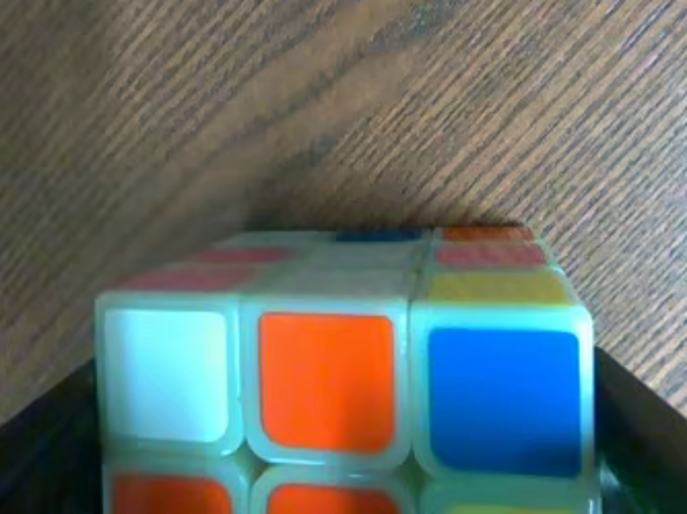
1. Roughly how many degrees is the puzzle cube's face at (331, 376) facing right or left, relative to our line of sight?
Left by 12 degrees.
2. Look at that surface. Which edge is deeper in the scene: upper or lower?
Lower.
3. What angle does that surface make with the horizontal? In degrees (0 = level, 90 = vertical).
0 degrees.
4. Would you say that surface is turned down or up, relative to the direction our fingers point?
Up.
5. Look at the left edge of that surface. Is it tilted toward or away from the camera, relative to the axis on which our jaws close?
Away.
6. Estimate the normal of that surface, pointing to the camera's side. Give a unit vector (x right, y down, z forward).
x=-0.18, y=0.18, z=-0.97
